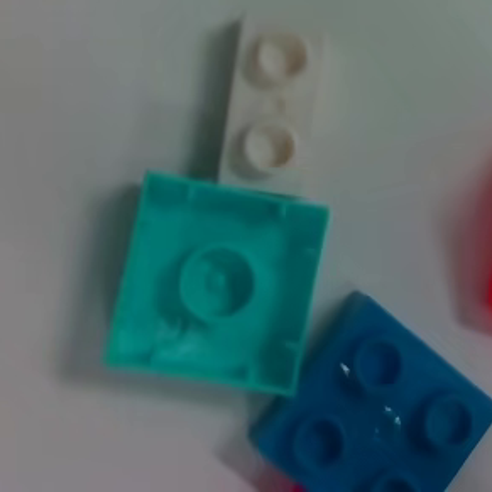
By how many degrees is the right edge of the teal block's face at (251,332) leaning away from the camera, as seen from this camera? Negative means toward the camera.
3
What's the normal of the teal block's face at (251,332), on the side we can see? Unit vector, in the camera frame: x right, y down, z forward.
[0.05, 0.02, -1.00]
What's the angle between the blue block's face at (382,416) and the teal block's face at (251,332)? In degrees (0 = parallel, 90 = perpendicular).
2°
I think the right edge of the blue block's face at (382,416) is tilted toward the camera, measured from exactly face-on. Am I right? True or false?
False
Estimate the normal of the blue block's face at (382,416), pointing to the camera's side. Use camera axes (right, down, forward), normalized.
[0.08, 0.02, -1.00]
